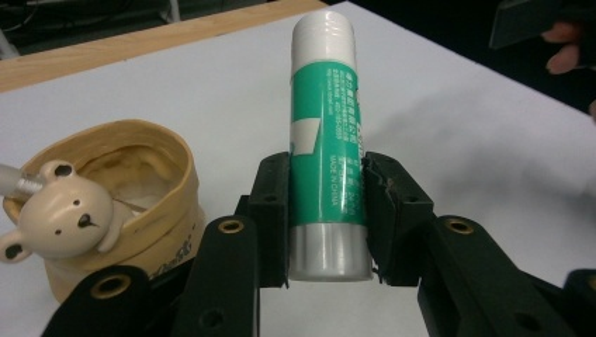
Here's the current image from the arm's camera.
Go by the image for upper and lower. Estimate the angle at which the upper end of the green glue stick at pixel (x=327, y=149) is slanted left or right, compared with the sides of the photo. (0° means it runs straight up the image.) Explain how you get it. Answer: Ends: upper (x=324, y=11); lower (x=330, y=280)
Result: left by 1 degree
